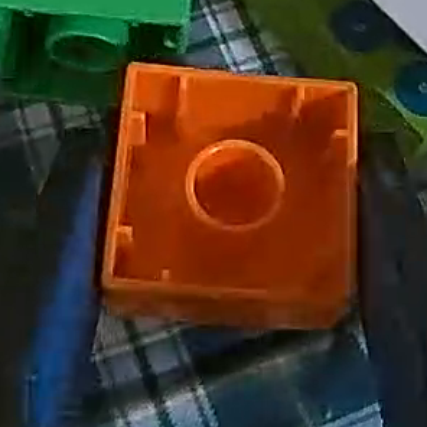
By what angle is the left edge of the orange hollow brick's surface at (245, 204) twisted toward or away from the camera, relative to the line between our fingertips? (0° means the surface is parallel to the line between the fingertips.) 2 degrees toward the camera
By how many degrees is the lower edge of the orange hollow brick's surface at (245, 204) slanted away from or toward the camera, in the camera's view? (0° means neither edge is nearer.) 13 degrees toward the camera
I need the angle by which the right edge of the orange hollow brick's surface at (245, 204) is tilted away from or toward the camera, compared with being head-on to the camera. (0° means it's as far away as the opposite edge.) 4 degrees away from the camera
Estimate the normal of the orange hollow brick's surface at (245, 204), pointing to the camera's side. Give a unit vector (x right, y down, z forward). x=0.03, y=-0.22, z=-0.98
